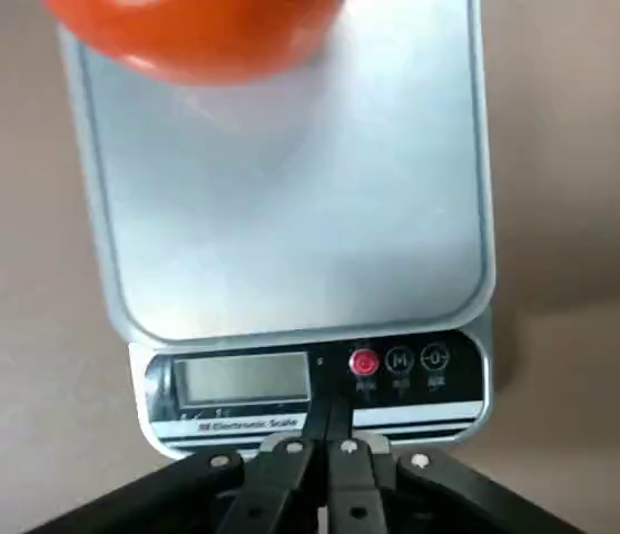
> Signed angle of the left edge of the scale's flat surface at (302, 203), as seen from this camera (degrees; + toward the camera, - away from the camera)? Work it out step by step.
Normal (right, down, forward): [-0.10, 0.09, -0.99]
Result: -6
